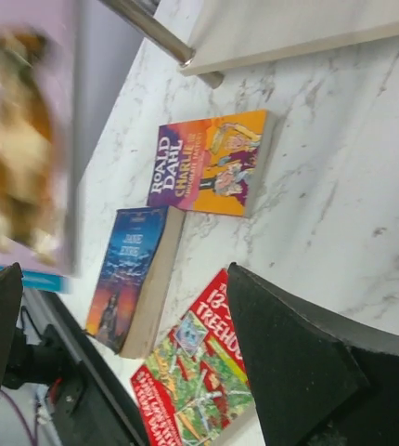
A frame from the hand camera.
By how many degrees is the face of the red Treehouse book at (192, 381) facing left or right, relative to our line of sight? 44° left
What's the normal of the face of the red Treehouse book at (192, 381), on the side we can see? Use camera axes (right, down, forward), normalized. (-0.69, -0.34, -0.64)
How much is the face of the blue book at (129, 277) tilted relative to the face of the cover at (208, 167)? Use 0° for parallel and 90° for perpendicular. 9°
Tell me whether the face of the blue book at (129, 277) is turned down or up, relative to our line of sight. up
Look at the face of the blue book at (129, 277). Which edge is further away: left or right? the left edge
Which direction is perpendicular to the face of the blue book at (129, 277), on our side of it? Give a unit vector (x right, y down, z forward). (-0.72, -0.32, -0.62)
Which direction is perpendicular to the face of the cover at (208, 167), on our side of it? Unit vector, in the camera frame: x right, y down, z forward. (-0.69, -0.19, -0.70)
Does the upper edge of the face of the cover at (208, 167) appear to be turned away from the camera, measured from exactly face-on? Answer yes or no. yes
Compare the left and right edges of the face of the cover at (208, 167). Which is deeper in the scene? the left edge
